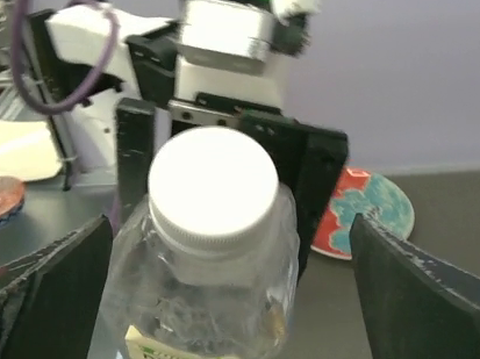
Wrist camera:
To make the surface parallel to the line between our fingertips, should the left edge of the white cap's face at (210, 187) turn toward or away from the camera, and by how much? 0 degrees.
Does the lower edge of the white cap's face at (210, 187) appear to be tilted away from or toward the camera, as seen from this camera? Toward.
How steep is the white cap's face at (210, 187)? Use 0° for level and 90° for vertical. 8 degrees.
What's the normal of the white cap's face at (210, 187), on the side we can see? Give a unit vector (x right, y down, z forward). x=0.02, y=-0.66, z=-0.75
